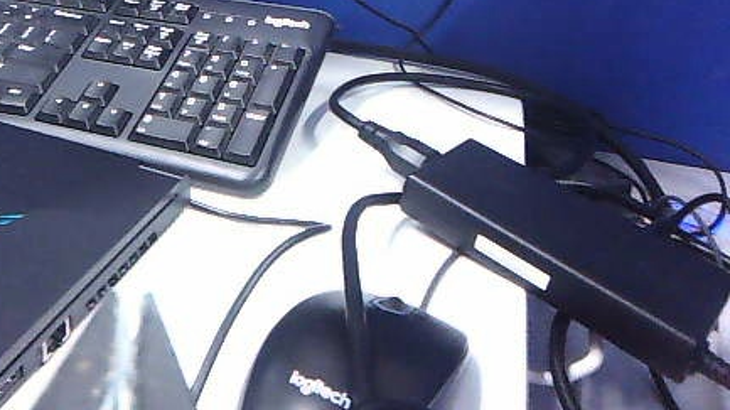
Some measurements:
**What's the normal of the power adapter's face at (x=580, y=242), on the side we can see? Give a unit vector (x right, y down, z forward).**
x=0.23, y=-0.79, z=-0.58

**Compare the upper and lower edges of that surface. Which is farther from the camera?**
The upper edge.

